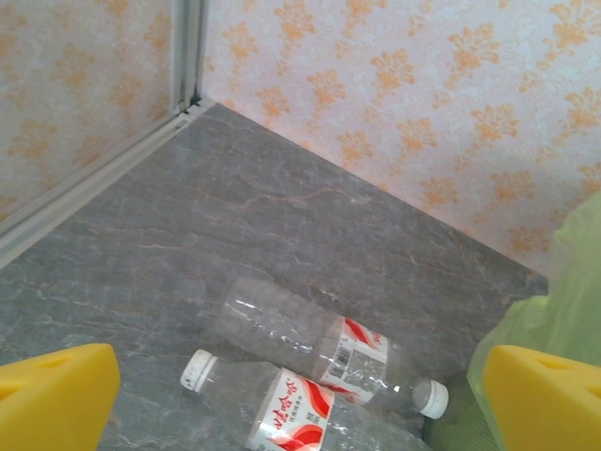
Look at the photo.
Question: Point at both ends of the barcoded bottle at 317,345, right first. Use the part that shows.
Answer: 444,410 and 204,287

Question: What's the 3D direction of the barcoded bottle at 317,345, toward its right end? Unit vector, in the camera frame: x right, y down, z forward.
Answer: (0.89, 0.45, -0.03)

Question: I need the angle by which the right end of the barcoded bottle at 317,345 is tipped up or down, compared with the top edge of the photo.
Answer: 27° down.

